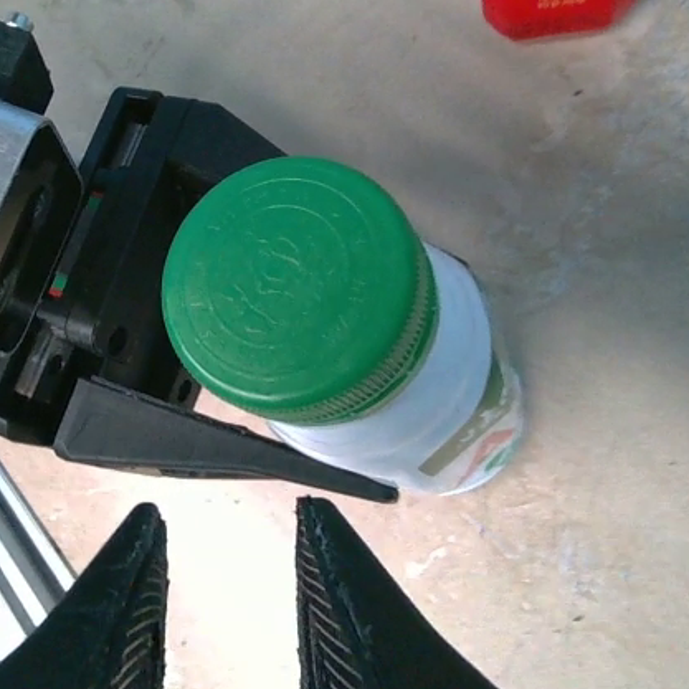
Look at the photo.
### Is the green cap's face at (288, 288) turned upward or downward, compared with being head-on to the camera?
upward

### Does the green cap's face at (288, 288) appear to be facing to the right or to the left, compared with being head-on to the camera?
to the left

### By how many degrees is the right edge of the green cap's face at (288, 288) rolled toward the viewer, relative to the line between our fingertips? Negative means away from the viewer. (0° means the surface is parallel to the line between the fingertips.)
16

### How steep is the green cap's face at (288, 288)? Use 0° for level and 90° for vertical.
7 deg

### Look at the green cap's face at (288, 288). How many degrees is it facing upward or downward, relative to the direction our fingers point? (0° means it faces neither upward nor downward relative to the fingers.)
upward by 40 deg

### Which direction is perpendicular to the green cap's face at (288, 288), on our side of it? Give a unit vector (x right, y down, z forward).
(-0.12, -0.15, -0.98)

